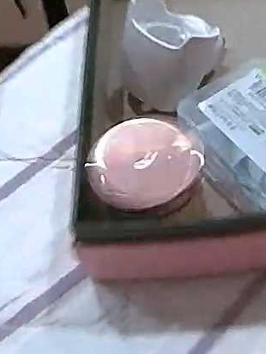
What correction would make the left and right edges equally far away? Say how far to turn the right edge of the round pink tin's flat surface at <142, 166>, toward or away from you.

turn it away from me by 7°

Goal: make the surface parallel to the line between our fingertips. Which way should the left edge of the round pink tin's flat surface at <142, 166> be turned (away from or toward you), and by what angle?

turn it toward me by 6°

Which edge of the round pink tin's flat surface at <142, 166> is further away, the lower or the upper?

upper

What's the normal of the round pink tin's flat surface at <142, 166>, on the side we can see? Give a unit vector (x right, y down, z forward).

[-0.11, -0.45, -0.89]

